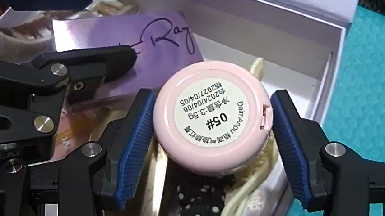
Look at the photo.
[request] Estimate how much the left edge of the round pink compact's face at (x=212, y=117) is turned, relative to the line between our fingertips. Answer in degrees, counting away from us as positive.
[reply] 6
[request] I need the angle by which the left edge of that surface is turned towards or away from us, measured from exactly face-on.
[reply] Away by 6°.
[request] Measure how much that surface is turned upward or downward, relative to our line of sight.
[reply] Up by 17°.
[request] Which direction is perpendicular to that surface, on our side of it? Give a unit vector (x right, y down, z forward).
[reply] x=-0.16, y=-0.33, z=-0.93
